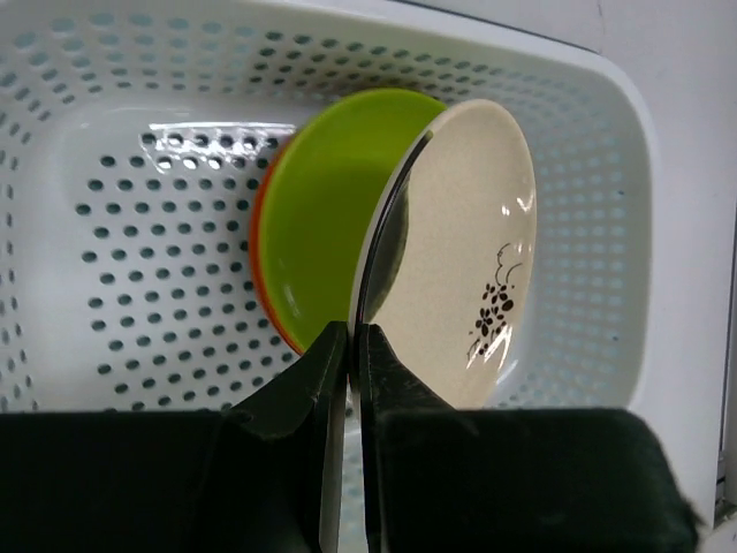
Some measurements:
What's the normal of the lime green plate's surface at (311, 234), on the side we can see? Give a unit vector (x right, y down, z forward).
[0.55, 0.11, -0.83]
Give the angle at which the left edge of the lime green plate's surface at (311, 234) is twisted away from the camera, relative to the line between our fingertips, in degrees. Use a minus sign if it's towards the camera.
-34
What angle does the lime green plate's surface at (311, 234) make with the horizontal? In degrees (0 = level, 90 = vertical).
4 deg.
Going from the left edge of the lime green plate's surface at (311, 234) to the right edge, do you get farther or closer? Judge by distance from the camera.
Farther.
